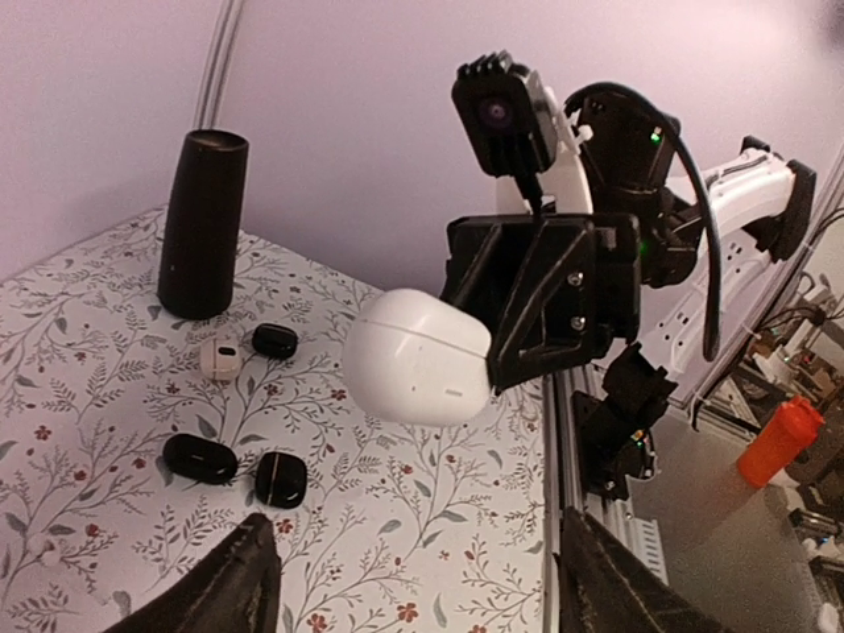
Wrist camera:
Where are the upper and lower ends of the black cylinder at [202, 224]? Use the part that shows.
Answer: [218, 130] and [192, 319]
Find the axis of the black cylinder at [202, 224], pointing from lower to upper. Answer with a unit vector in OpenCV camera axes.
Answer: x=0.33, y=-0.82, z=-0.46
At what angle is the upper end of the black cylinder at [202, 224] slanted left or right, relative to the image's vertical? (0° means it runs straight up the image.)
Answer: Right by 8°
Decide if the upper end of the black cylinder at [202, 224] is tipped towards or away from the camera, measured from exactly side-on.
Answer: Towards
